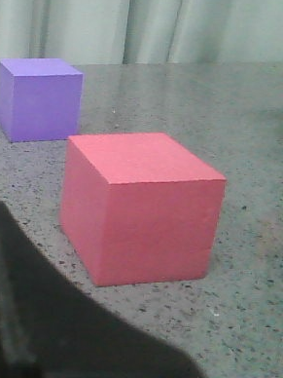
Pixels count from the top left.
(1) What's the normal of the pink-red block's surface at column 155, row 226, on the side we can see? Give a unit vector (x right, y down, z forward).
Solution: [0.41, 0.47, -0.78]
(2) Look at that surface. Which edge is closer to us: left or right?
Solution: The left edge
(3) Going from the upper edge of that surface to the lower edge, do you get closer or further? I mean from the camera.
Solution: Further
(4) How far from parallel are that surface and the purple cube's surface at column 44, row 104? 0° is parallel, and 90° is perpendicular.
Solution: 3 deg
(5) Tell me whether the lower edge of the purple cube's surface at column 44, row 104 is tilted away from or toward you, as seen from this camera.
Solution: Away from me
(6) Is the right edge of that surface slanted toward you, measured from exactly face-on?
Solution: No
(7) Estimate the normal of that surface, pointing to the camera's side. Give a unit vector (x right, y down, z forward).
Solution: [0.46, 0.47, -0.75]
